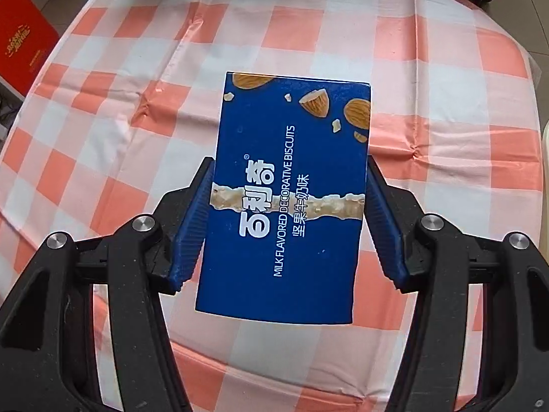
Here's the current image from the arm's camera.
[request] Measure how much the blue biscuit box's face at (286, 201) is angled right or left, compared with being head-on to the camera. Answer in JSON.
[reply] {"direction": "none", "degrees": 0}
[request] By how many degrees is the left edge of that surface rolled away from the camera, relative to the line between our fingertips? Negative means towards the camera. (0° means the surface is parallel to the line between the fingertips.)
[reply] 0
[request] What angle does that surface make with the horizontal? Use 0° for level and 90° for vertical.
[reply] 15°
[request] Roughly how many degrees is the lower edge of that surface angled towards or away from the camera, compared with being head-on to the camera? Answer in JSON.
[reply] {"direction": "away", "degrees": 1}
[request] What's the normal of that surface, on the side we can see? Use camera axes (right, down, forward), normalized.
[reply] (-0.05, 0.02, -1.00)
